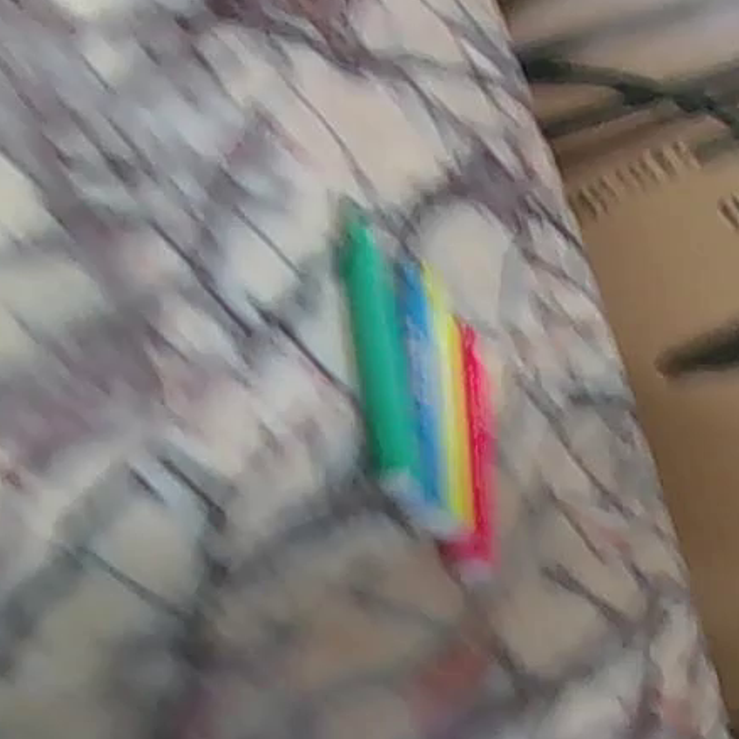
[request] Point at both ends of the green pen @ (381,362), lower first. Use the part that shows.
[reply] (407,524) and (356,203)
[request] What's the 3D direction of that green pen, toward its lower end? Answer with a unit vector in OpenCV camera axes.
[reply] [0.16, 0.95, -0.27]
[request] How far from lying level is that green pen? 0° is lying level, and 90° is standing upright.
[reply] 1°
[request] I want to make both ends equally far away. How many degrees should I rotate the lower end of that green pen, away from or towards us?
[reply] Turn it away from us by 16°
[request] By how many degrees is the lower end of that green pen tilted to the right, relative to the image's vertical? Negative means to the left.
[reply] 9
